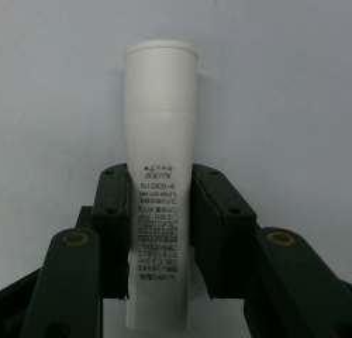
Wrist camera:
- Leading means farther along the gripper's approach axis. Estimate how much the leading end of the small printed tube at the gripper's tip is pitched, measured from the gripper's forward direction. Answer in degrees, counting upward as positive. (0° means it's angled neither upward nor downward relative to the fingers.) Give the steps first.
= Ends: upper <160, 39>; lower <157, 330>
Axis, lower to upper (right, down, forward): (0.01, -1.00, -0.04)
Fingers: (-0.14, -0.31, 0.94)
Result: 74
